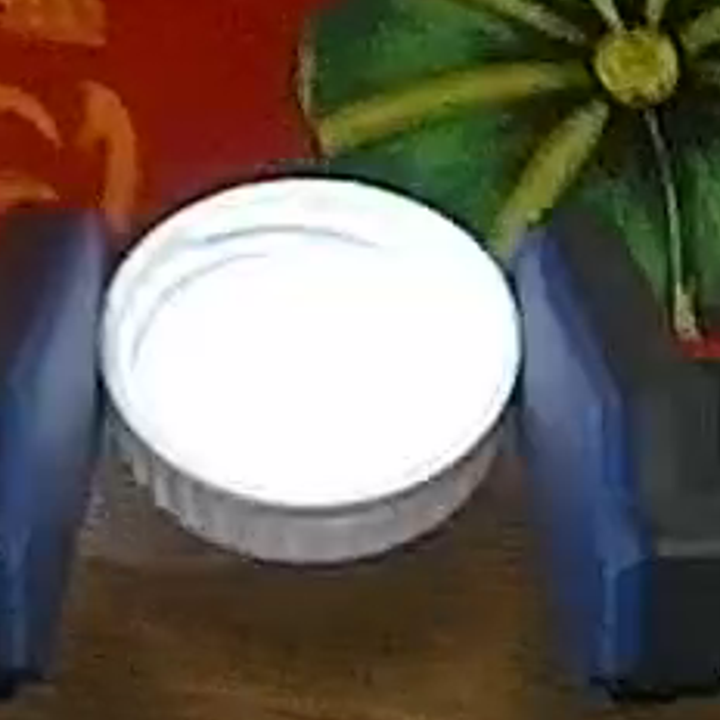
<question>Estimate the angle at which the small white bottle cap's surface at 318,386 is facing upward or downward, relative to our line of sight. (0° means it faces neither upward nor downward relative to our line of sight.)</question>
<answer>30° upward</answer>
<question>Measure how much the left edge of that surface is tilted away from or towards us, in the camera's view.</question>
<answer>2° towards us</answer>
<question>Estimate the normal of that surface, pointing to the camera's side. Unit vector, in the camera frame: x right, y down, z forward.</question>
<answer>(0.04, -0.51, -0.86)</answer>
